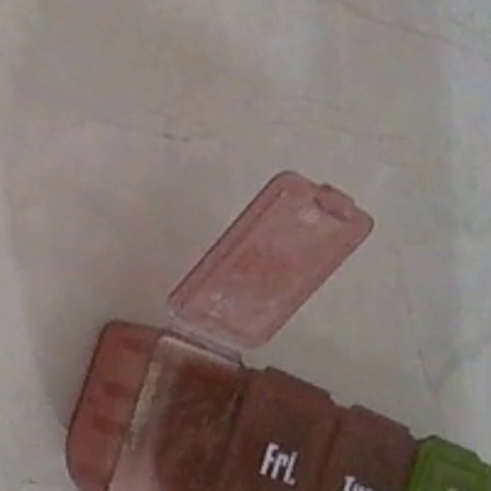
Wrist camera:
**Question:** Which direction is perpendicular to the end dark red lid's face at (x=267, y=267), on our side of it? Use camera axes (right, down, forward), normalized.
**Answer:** [0.38, 0.58, -0.72]

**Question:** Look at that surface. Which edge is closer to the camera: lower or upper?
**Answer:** The upper edge.

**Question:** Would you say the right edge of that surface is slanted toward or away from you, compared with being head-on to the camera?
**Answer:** Away from me.

